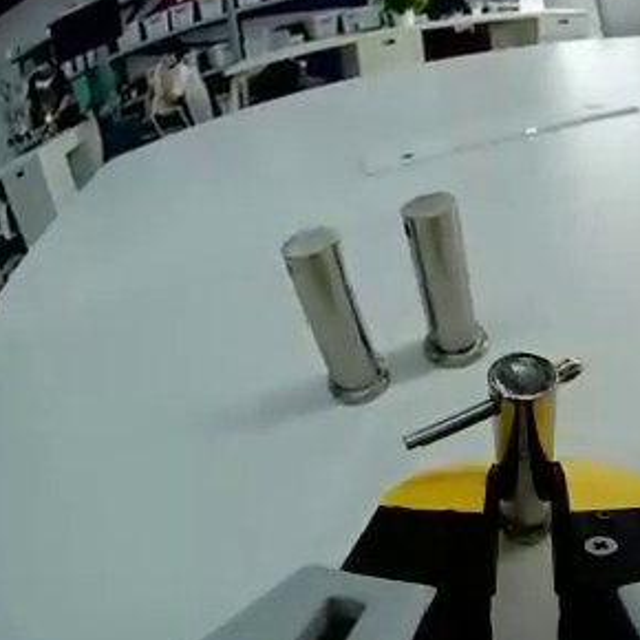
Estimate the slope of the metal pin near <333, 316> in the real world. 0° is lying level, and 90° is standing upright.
89 deg
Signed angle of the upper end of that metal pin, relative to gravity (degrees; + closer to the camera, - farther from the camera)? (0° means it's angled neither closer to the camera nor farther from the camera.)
-1
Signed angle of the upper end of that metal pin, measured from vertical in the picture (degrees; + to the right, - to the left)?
-21
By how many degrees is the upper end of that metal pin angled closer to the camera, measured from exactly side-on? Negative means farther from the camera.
35
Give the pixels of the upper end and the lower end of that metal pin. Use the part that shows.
<303, 230> and <367, 400>
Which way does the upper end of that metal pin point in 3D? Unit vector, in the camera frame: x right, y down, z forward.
x=-0.31, y=-0.77, z=-0.55
